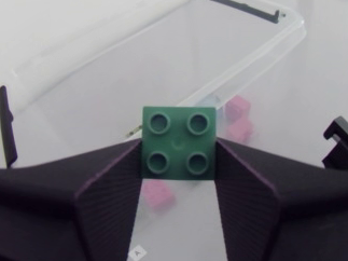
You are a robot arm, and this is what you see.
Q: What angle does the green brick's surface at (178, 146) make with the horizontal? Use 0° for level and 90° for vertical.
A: 39°
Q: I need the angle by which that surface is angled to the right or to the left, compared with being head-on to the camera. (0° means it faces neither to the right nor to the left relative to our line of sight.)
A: 2° left
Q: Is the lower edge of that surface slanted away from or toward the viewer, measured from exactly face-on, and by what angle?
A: 5° away
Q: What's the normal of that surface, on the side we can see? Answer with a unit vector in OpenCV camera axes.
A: [-0.06, 0.03, -1.00]
